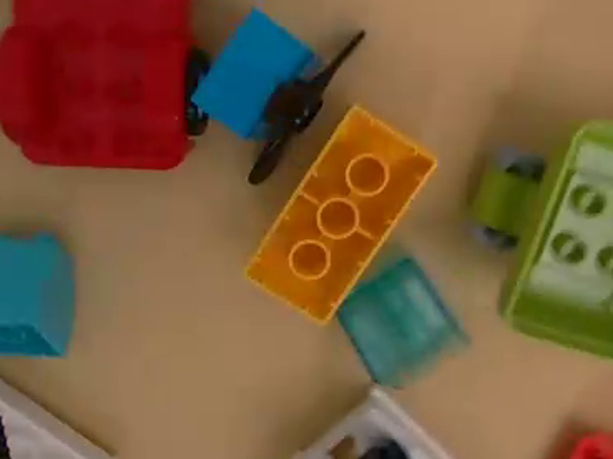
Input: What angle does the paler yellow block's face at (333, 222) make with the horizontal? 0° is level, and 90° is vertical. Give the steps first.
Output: Normal (right, down, forward): [-0.03, 0.26, -0.97]
Up: [-0.04, 0.27, -0.96]
Result: 1 deg
